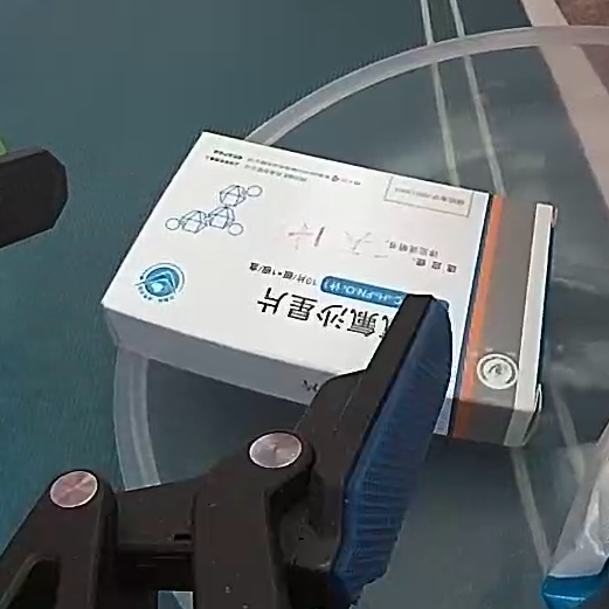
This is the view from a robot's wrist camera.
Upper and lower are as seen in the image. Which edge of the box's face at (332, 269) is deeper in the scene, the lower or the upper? Upper.
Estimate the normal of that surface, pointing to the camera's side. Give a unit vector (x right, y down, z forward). (-0.11, -0.58, -0.81)
